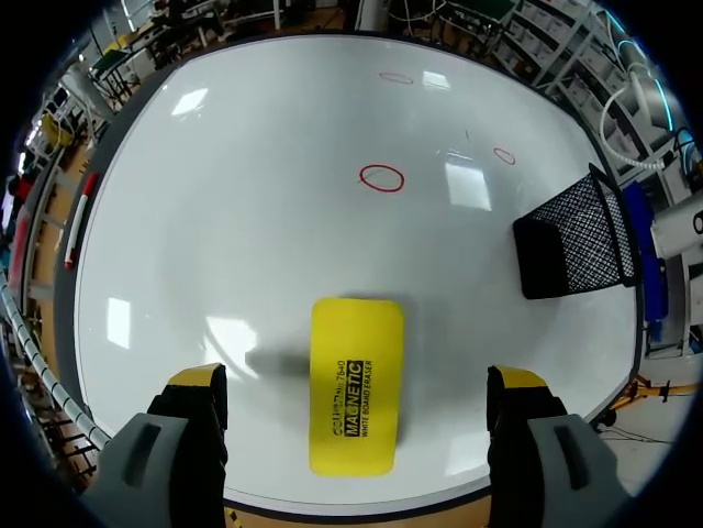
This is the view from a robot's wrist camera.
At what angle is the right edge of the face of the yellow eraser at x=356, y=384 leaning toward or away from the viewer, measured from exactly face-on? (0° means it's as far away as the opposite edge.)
Away from the viewer by 3 deg

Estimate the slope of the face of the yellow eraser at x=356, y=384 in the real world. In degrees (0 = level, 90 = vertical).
2 deg

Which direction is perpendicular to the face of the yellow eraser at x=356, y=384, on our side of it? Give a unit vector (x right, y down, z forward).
x=0.03, y=-0.25, z=-0.97

